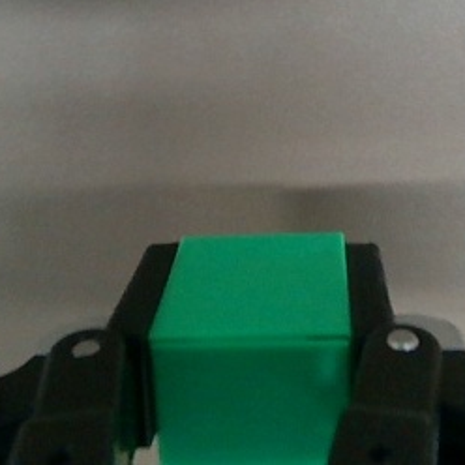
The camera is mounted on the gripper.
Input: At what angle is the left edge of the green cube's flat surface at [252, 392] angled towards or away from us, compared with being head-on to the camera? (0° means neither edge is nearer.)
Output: away by 7 deg
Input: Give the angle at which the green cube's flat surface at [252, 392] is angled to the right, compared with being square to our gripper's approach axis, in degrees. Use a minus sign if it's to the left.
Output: -2
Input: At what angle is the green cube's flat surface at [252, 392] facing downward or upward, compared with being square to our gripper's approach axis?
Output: down by 8 deg
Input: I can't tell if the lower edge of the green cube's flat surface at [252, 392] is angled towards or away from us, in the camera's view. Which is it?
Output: away
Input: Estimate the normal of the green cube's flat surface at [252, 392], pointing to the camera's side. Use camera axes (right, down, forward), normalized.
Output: x=-0.12, y=0.51, z=-0.85
